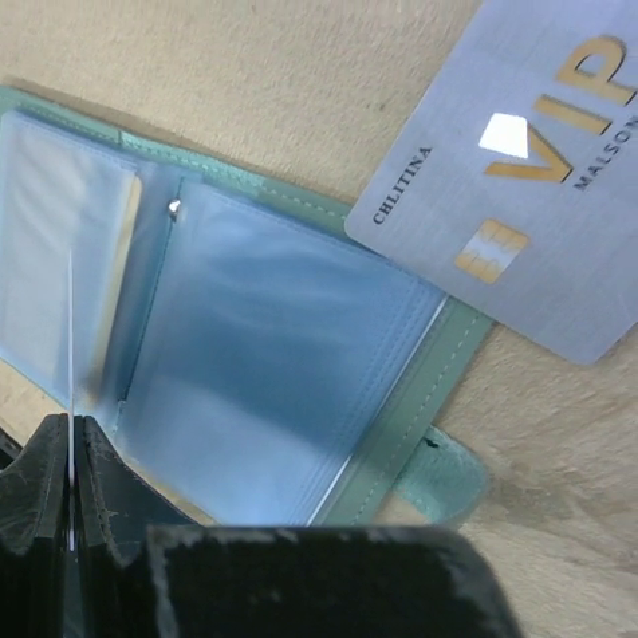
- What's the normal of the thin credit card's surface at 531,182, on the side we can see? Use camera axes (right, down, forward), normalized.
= (-0.34, 0.26, -0.91)
